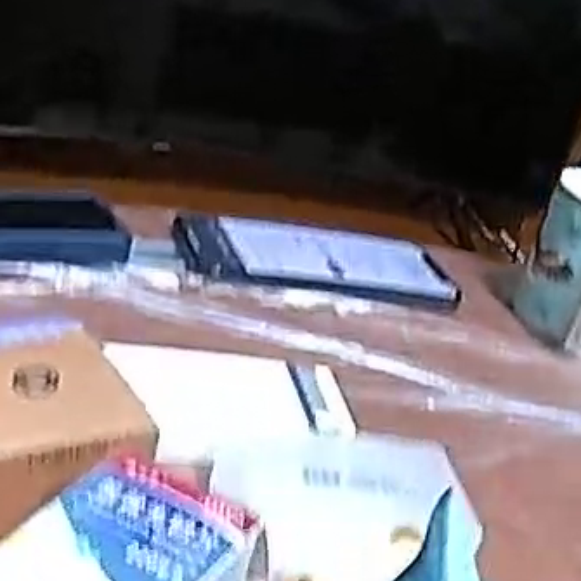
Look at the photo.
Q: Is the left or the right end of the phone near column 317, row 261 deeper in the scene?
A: Right
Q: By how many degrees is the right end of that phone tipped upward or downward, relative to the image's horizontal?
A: Down by 9 degrees
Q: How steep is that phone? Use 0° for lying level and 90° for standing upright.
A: 0 degrees
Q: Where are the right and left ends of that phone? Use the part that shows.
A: column 461, row 285 and column 172, row 242
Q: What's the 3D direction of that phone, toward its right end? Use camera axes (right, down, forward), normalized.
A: x=0.94, y=0.14, z=0.31
